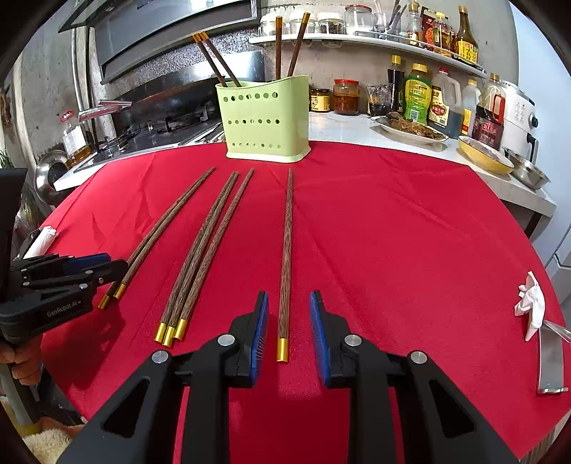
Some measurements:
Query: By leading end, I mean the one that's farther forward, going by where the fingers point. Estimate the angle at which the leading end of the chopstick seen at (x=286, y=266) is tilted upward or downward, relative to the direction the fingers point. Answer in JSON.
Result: {"direction": "up", "degrees": 30}
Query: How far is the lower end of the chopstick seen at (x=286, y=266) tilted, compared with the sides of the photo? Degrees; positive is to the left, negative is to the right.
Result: 2
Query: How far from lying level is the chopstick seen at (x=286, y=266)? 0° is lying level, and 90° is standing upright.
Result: 0 degrees
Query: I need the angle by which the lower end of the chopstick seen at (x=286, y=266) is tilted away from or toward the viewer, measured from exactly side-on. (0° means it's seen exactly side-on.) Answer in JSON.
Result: {"direction": "toward", "degrees": 50}
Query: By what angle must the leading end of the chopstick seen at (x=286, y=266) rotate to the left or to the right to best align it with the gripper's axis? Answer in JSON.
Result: {"turn": "left", "degrees": 2}
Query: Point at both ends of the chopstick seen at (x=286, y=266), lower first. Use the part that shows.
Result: (x=282, y=362) and (x=290, y=168)
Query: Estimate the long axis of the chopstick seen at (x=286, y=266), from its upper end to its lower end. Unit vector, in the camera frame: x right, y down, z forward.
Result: x=-0.04, y=0.66, z=-0.75
